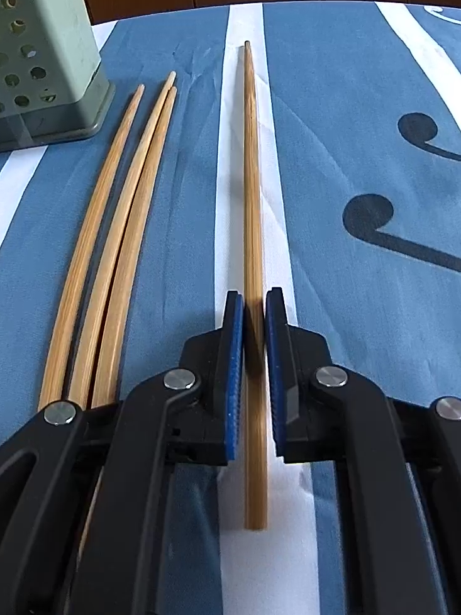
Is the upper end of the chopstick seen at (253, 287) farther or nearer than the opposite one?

farther

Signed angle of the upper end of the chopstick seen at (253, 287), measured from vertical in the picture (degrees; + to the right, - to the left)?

-1

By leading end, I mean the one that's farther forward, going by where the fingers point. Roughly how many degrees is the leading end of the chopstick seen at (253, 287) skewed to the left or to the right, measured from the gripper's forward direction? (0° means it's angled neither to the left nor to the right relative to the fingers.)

left by 1 degree

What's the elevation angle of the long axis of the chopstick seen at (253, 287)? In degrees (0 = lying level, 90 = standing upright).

1 degree

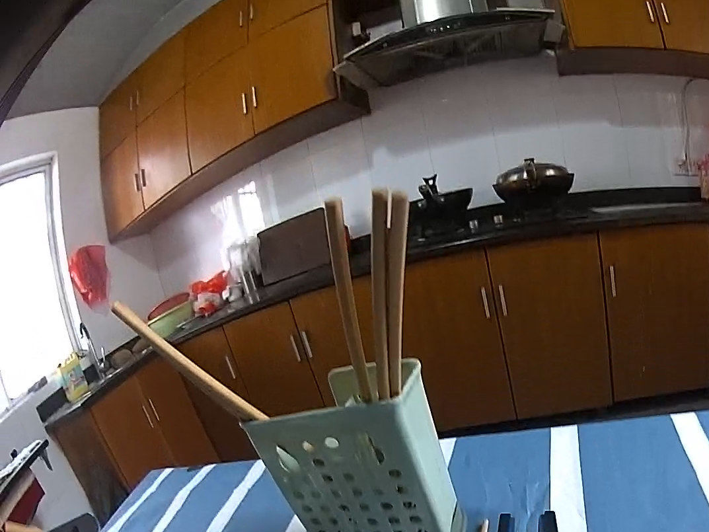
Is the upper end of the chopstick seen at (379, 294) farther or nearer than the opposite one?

nearer

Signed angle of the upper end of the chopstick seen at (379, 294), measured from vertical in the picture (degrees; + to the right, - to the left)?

-1

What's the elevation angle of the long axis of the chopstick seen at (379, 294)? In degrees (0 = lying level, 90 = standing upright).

62 degrees

